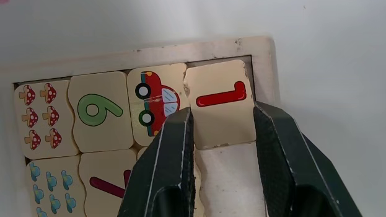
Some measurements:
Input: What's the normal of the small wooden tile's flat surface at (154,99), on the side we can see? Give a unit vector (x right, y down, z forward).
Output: (-0.10, 0.10, -0.99)
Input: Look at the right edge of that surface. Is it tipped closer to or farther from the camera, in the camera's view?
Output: Closer to the camera
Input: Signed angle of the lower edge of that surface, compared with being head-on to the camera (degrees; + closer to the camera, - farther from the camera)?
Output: -4
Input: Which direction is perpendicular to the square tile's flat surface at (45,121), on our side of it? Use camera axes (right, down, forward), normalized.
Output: (-0.13, 0.10, -0.99)
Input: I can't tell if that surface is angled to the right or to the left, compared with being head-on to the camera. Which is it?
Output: To the left
